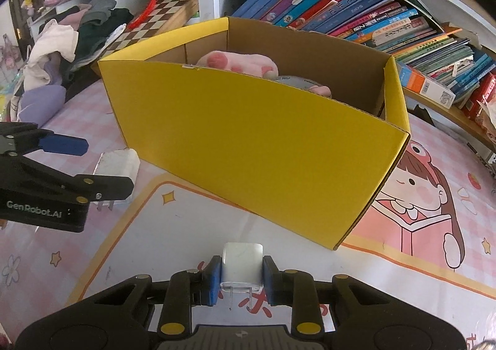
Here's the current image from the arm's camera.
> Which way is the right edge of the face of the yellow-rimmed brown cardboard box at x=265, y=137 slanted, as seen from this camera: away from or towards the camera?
towards
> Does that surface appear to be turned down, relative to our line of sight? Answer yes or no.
yes
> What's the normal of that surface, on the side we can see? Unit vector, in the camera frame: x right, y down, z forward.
[-0.48, 0.63, -0.61]
